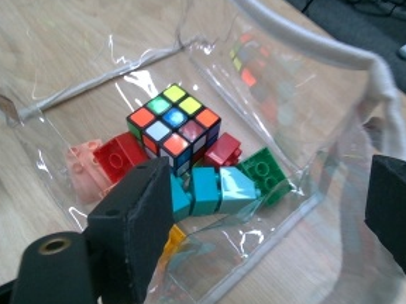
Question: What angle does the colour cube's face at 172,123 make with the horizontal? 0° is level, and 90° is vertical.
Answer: 1°

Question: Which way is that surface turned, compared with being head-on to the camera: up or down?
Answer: up

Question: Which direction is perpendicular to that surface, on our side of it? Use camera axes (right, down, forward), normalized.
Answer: [0.06, -0.50, -0.86]

